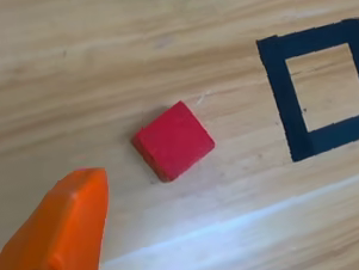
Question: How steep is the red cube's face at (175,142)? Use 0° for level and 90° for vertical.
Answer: 2 degrees

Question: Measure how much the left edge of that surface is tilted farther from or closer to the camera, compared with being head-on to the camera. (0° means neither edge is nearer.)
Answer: Closer by 10 degrees

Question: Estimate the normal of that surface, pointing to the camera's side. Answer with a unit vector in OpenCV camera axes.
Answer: x=0.17, y=-0.17, z=-0.97

